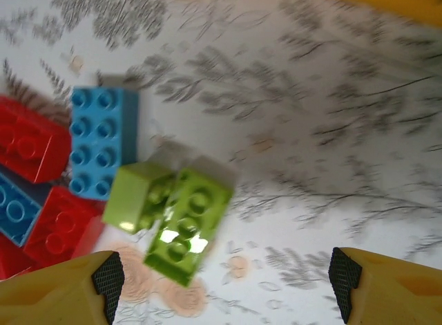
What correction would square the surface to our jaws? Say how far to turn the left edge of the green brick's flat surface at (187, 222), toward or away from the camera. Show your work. Normal (right, down, forward): [-0.16, 0.07, -0.98]
Line between the fingertips: [1.00, -0.02, -0.01]
Result: turn it toward the camera by 9°
